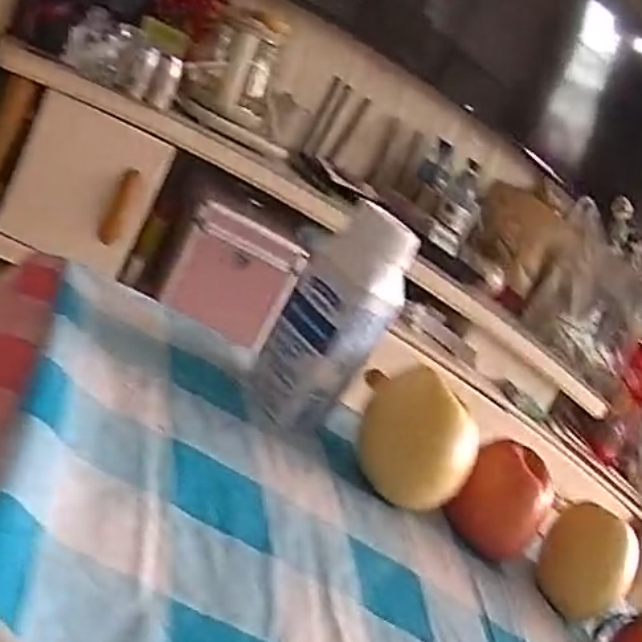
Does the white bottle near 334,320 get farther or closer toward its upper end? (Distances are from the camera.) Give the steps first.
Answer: Ends: upper 391,214; lower 272,423
Axis, lower to upper (right, down, forward): [0.54, -0.82, -0.18]
Result: closer
